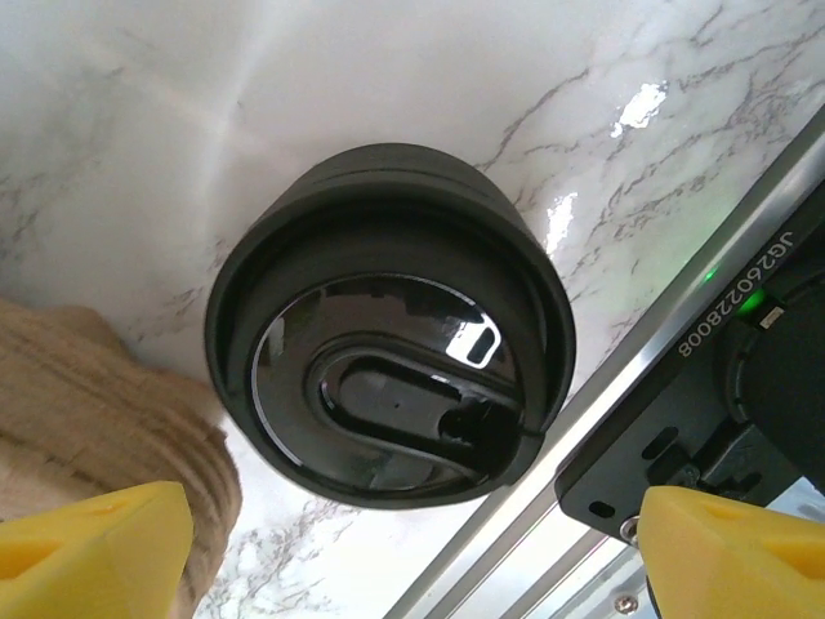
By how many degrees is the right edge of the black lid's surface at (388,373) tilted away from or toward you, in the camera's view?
Toward by 7 degrees
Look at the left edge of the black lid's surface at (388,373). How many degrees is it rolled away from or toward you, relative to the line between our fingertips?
Away by 3 degrees
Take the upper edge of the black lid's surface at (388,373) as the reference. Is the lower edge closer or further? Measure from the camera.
Further
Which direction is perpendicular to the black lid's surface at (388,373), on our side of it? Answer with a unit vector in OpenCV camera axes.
[-0.06, 0.41, -0.91]
